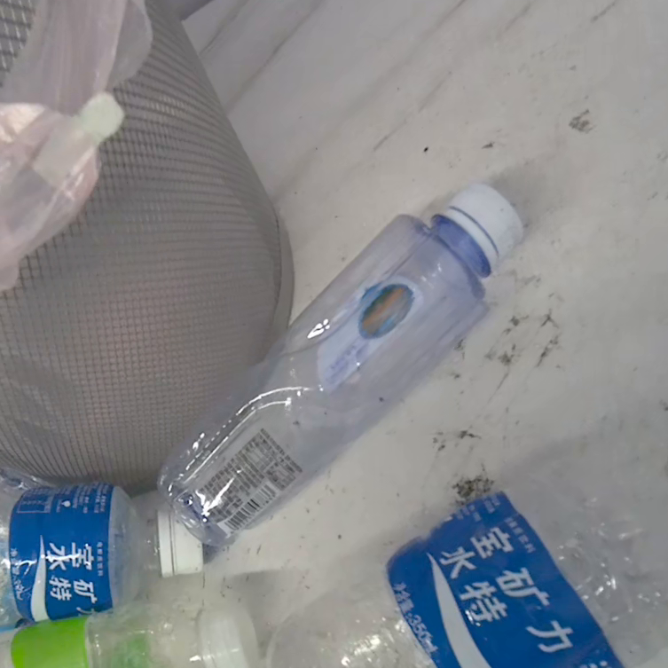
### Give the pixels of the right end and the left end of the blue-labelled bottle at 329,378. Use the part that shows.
508,202 and 182,522

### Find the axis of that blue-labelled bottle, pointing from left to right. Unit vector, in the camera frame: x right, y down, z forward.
[0.72, -0.68, 0.14]

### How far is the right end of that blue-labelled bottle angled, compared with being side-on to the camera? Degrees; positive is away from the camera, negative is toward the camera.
6

